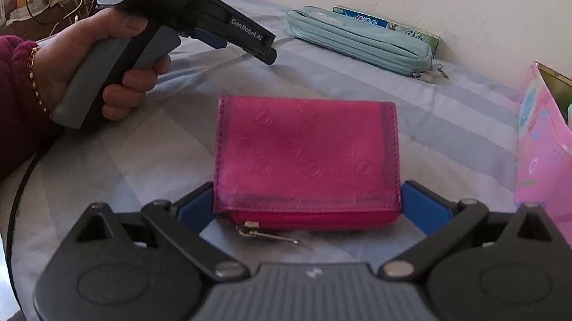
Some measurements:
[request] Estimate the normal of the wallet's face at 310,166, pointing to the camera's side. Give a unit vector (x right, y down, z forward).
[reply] x=-0.01, y=-0.23, z=-0.97
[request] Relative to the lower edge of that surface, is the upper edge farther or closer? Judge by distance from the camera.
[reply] farther
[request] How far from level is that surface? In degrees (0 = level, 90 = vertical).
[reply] 35°
